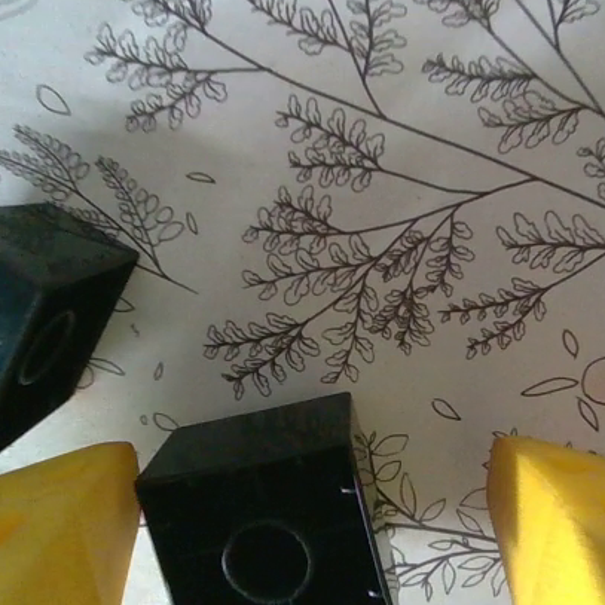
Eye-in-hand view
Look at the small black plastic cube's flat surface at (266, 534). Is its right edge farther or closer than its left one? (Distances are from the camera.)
Closer.
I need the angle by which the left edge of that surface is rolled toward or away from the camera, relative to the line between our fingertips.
Away from the camera by 6°.
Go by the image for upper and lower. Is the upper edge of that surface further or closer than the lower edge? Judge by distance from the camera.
Closer.
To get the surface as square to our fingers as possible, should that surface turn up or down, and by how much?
Turn it down by 18°.
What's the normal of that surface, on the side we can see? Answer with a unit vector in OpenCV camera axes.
[-0.10, 0.21, -0.97]
